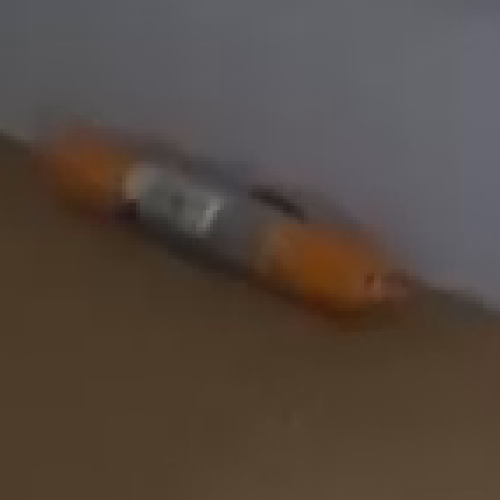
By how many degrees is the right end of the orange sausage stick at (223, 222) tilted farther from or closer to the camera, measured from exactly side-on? Closer to the camera by 26°
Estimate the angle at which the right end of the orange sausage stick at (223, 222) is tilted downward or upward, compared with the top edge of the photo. Downward by 23°
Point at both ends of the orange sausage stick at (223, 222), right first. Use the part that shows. (403, 300) and (42, 147)
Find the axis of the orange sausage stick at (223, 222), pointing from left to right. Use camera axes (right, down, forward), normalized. x=0.84, y=0.35, z=-0.42
